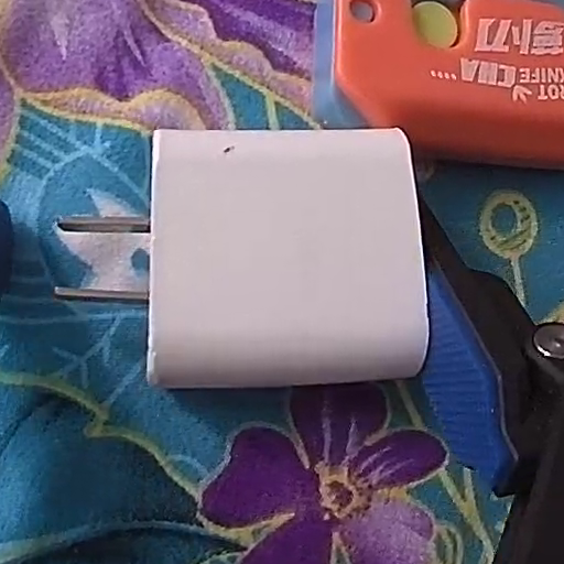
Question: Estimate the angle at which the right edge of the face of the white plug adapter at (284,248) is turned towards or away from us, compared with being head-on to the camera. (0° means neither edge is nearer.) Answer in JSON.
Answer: {"direction": "away", "degrees": 6}

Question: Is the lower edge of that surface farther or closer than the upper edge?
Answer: closer

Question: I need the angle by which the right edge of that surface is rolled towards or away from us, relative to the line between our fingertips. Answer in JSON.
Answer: {"direction": "towards", "degrees": 3}

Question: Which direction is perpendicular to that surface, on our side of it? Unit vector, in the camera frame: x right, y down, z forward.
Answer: [0.10, -0.16, -0.98]

